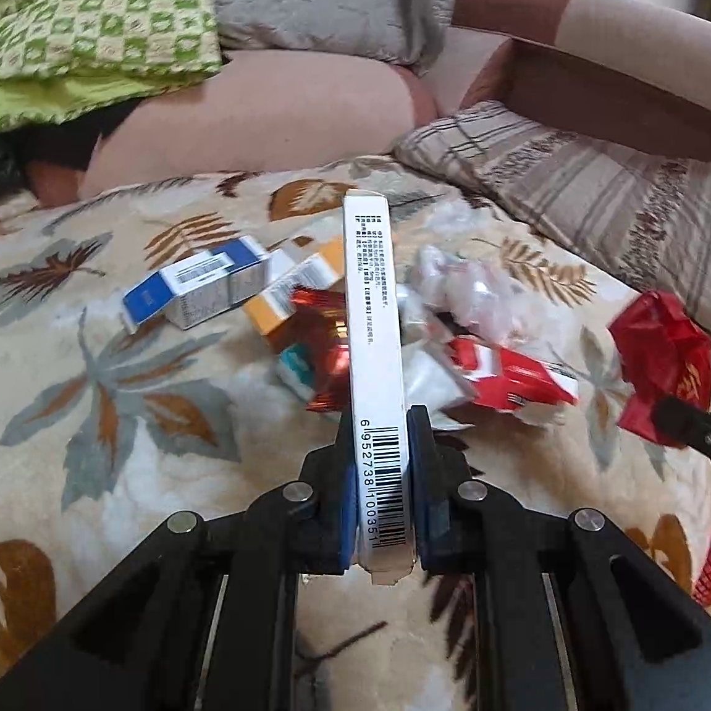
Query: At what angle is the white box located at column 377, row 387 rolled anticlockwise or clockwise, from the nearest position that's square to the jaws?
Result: Anticlockwise by 5°.
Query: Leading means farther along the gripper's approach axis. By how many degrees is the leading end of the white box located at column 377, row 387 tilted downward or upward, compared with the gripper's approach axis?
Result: Upward by 63°.
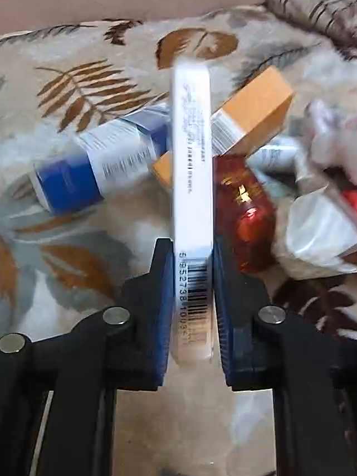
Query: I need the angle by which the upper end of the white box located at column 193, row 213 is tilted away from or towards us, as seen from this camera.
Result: Towards us by 5°.
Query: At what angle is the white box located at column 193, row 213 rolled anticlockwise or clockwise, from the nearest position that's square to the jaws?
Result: Anticlockwise by 2°.
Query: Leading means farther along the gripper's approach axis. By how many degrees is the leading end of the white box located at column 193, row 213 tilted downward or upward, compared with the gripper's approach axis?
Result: Upward by 70°.
